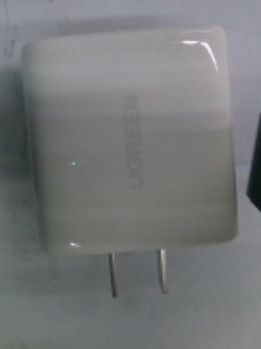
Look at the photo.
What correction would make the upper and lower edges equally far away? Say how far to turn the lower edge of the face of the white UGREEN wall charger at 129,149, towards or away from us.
turn it 5° towards us
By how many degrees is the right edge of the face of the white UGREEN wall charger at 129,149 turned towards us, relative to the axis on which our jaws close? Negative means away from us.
1
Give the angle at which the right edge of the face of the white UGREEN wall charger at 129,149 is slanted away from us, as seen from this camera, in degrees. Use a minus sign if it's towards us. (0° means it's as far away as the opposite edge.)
6
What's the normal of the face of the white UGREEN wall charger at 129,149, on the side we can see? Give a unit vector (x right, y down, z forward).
x=0.10, y=0.16, z=-0.98
